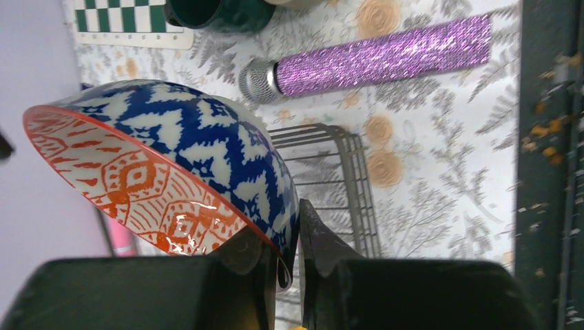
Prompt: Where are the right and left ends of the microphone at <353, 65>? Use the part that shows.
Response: <491, 39> and <239, 87>

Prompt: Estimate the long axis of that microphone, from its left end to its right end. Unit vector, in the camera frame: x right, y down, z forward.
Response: x=0.87, y=-0.02, z=-0.49

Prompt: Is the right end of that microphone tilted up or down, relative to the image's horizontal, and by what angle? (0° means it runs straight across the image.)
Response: 11° up

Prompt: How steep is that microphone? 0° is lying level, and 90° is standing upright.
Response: 3°

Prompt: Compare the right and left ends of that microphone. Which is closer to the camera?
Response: right

